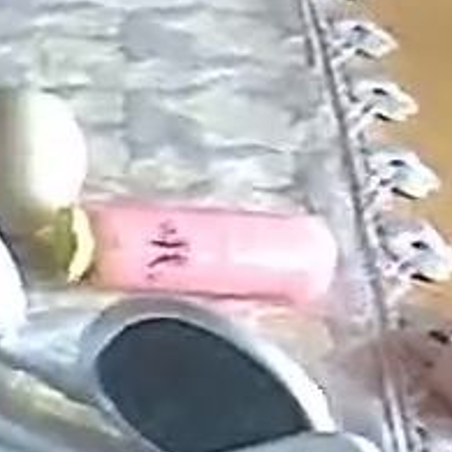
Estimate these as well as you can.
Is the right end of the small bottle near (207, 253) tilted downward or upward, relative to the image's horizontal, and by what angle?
5° down.
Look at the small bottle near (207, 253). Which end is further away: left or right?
Right.
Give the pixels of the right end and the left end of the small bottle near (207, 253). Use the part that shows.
(335, 265) and (78, 241)
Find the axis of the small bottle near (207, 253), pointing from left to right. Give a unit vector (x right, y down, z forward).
[0.89, 0.07, 0.46]
